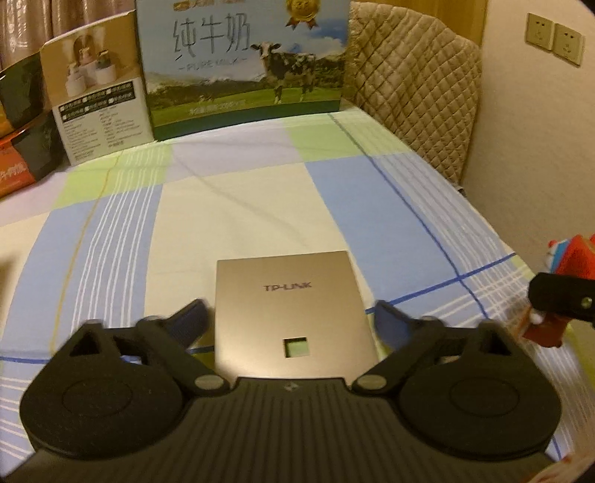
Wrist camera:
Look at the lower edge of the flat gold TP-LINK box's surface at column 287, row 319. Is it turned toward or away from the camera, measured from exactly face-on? toward
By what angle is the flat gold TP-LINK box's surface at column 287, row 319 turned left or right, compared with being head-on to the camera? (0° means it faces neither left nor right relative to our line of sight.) 0 deg
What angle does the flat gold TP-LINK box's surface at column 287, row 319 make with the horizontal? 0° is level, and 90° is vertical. 1 deg
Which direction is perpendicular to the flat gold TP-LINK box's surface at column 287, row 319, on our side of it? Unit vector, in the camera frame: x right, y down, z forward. x=0.03, y=-0.67, z=-0.74
